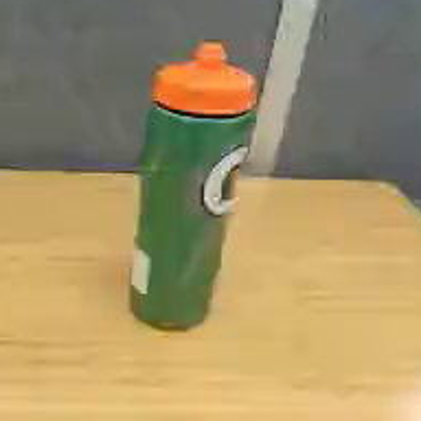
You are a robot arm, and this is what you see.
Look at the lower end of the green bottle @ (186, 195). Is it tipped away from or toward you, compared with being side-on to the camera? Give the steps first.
Ends: lower (161, 327); upper (216, 42)
Axis, upper to lower (right, down, forward): x=-0.18, y=0.90, z=0.39
Result: away
